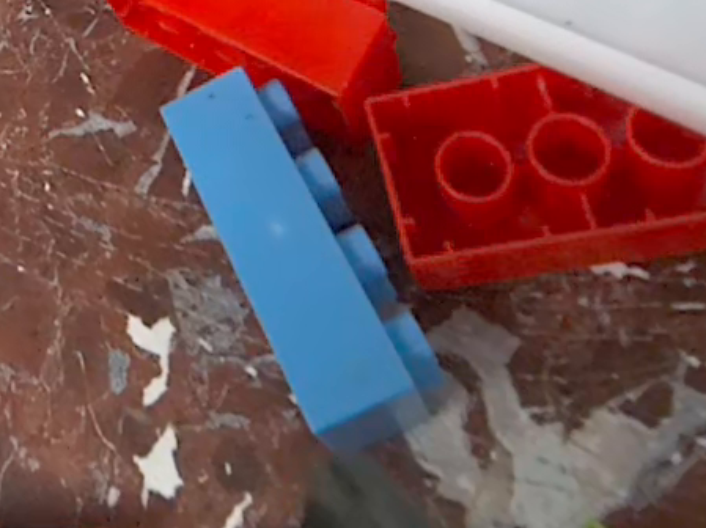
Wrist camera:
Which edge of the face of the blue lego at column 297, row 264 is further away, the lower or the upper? Upper.
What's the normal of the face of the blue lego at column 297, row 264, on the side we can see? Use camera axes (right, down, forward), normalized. [-0.15, -0.24, -0.96]
